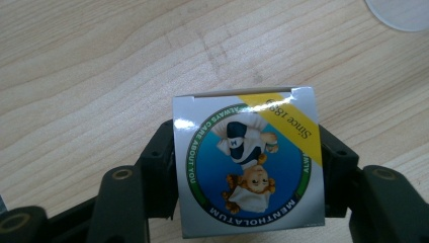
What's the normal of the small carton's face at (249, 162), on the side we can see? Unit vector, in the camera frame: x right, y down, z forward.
(0.01, 0.00, -1.00)

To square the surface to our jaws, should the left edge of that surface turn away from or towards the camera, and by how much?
Turn it away from the camera by 1°.

